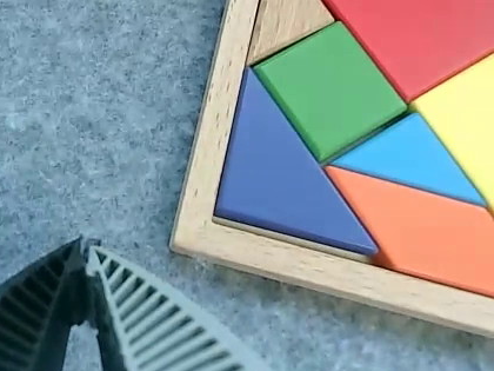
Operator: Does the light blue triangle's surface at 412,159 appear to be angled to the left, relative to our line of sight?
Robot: No.
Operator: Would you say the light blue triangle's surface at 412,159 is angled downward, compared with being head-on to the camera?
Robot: No.
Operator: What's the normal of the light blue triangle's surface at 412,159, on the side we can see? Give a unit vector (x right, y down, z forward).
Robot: x=0.30, y=-0.27, z=-0.92
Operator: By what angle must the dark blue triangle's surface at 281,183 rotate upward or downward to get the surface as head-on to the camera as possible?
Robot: Turn it 16 deg down.
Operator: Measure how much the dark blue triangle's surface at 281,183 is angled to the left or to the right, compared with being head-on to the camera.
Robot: 18 deg right.
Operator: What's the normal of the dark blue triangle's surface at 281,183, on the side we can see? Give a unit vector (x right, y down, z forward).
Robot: x=0.25, y=-0.25, z=-0.93
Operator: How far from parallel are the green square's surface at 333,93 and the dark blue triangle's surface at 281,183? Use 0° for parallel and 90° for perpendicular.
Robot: 2 deg.
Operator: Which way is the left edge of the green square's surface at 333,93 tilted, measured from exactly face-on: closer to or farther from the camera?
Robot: Closer.
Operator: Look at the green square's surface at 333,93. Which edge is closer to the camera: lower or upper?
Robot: Lower.
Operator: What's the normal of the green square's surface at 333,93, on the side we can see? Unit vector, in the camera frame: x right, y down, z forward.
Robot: x=0.28, y=-0.28, z=-0.92
